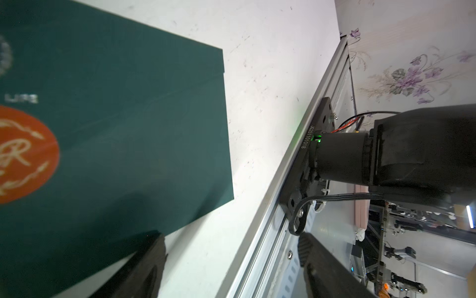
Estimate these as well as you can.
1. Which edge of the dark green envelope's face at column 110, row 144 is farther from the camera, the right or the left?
Right
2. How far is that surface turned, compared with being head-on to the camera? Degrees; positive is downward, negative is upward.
2
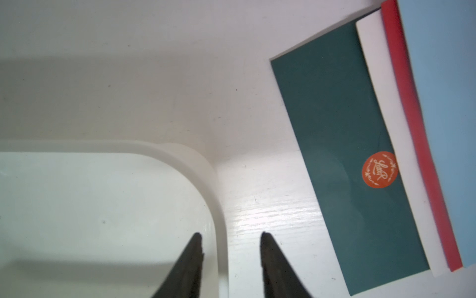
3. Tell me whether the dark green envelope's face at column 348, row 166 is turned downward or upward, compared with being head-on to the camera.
Down
